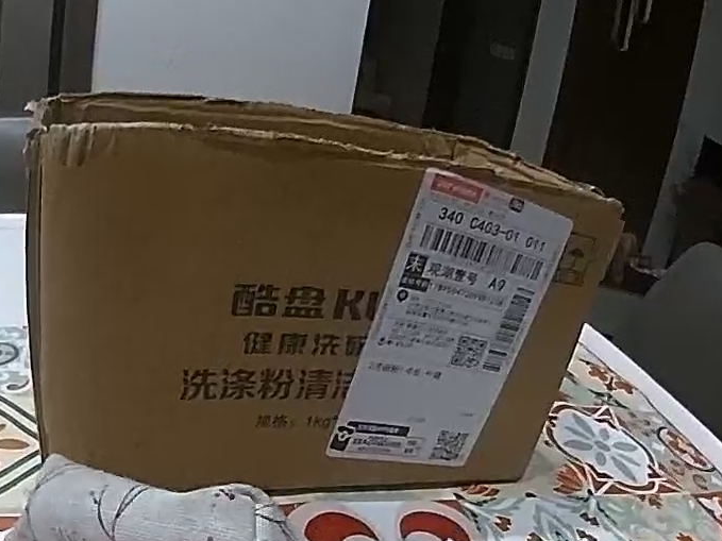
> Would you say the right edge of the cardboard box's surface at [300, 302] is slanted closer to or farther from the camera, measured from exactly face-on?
farther
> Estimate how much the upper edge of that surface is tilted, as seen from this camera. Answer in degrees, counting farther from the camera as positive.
-25
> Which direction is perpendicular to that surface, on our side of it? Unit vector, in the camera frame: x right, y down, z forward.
(0.37, 0.36, -0.86)
